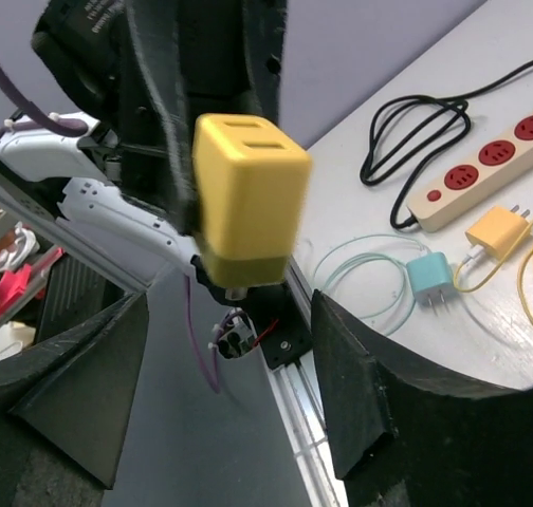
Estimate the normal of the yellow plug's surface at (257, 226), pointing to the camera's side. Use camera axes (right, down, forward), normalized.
[0.27, 0.53, -0.80]
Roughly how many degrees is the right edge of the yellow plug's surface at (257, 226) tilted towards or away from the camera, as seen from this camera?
17° away from the camera.
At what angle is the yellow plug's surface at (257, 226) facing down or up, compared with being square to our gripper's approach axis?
17° up.
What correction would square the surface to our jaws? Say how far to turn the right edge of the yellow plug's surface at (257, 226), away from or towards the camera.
Turn it 14° towards the camera.
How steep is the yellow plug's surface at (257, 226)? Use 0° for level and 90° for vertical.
88°.
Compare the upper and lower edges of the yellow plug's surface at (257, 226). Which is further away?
The lower edge.
